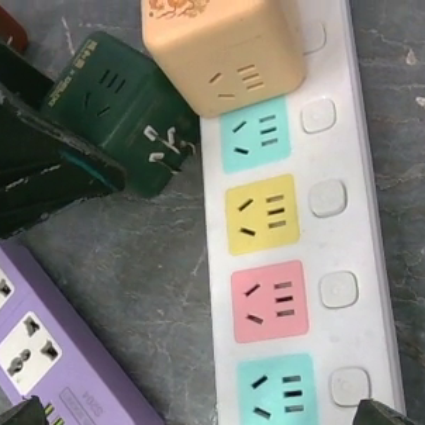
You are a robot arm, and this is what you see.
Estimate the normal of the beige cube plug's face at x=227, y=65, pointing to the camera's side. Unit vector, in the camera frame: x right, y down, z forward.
[0.08, 0.88, -0.47]

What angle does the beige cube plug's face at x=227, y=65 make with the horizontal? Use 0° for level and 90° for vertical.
88 degrees

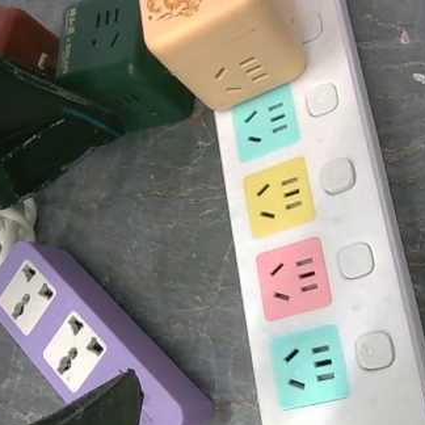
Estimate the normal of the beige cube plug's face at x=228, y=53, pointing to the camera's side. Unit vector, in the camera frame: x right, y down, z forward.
[0.14, 0.88, -0.45]

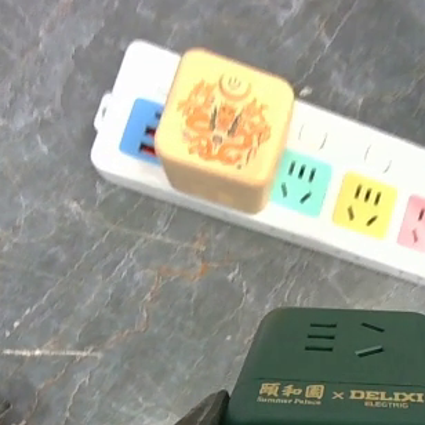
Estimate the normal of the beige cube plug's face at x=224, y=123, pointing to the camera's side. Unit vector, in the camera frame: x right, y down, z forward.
[-0.04, -0.24, -0.97]

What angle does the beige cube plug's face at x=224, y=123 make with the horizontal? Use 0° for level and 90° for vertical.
0 degrees

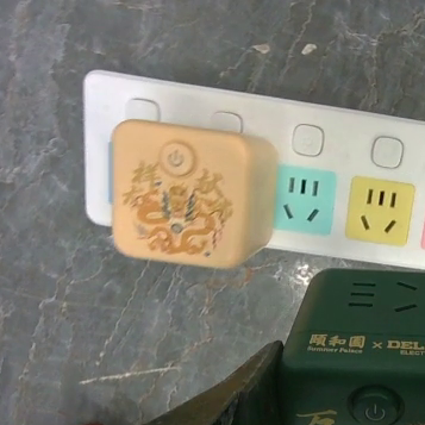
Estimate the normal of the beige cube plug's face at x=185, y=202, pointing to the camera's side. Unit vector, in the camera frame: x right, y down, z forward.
[-0.31, 0.12, -0.94]

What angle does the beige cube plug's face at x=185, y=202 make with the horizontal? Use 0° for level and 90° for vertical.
0 degrees

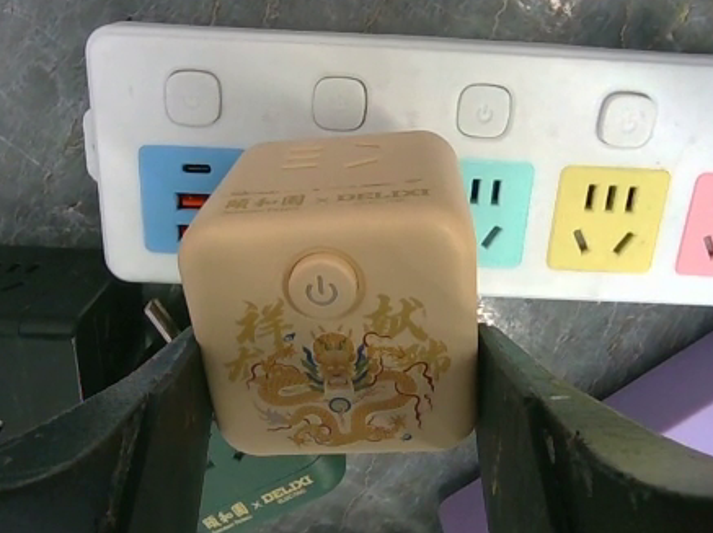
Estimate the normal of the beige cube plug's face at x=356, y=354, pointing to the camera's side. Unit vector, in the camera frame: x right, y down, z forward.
[-0.07, 0.43, -0.90]

